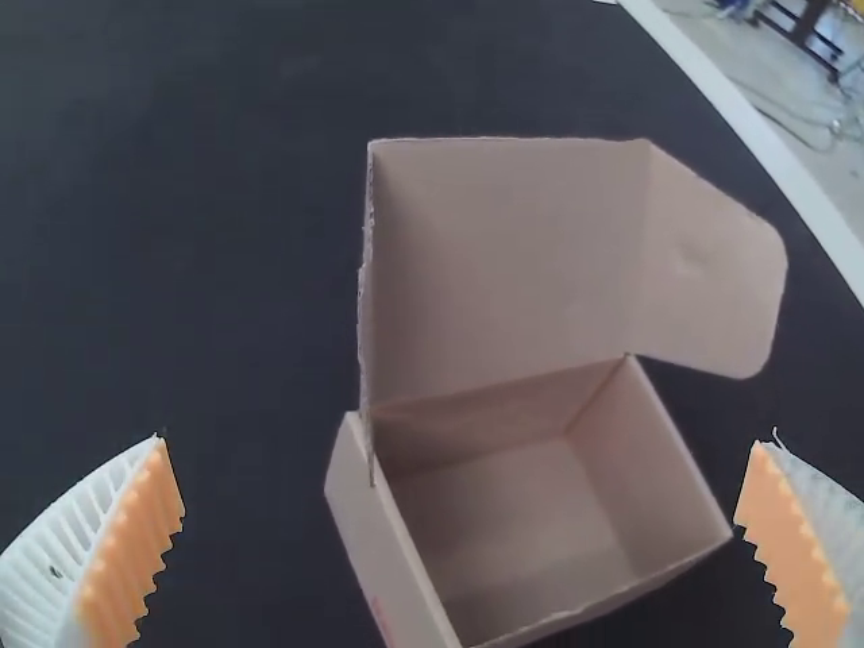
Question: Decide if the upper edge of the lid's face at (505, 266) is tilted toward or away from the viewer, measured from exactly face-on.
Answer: Toward.

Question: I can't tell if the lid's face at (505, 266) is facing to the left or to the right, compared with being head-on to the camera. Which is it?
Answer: Right.

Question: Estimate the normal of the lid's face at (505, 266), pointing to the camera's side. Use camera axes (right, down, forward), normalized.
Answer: x=0.42, y=0.40, z=-0.82

